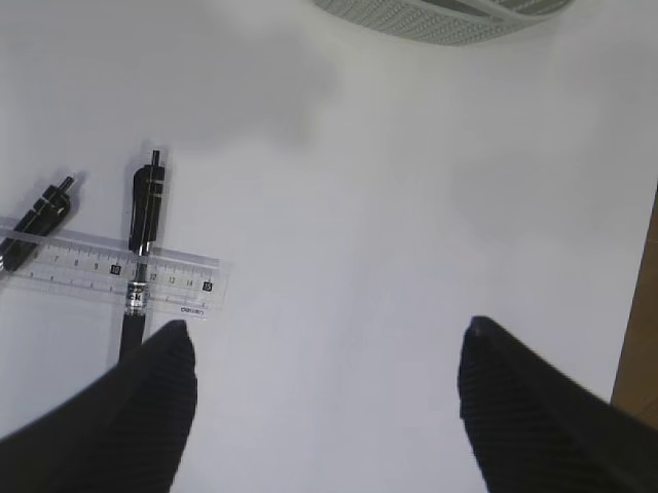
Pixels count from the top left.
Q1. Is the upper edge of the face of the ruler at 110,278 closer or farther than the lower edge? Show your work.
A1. Normal (right, down, forward): [0.14, 0.32, -0.94]
Result: closer

